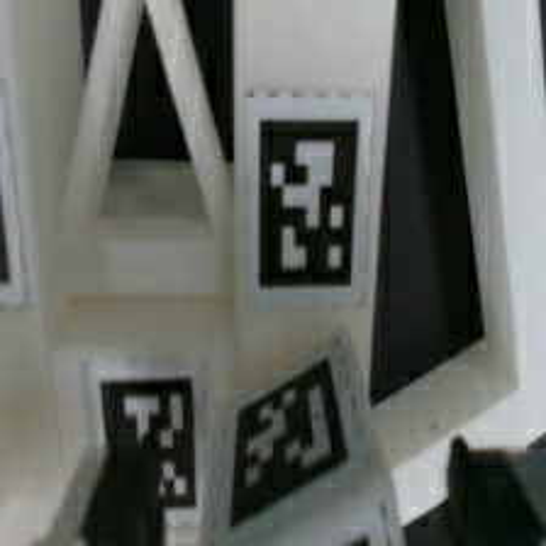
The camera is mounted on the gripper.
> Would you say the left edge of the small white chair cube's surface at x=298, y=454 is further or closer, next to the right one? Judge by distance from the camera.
Further.
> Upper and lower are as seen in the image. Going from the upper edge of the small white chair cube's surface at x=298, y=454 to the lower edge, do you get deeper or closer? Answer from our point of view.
Closer.
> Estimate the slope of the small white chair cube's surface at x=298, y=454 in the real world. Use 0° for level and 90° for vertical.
87°.
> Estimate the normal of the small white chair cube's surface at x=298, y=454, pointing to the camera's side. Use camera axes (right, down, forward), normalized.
x=-0.33, y=-0.89, z=-0.32
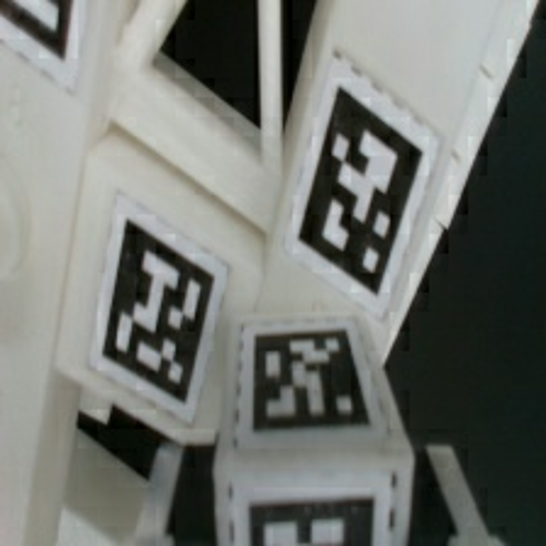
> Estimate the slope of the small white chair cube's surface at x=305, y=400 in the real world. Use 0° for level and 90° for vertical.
86°.
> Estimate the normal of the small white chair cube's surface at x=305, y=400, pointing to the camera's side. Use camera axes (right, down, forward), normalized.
x=-0.02, y=-0.90, z=-0.44
